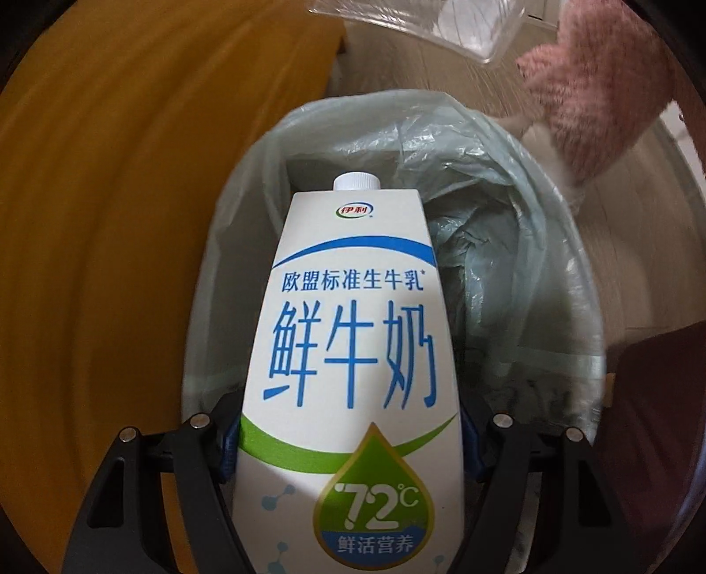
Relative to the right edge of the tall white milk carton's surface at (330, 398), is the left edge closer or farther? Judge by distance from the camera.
Farther.

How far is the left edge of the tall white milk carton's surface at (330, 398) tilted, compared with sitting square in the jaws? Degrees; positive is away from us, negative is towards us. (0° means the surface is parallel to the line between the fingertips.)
6

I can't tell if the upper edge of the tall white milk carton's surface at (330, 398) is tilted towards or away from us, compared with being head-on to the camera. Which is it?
Away.

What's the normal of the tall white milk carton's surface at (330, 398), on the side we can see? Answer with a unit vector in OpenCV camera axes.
x=-0.09, y=-0.63, z=-0.77

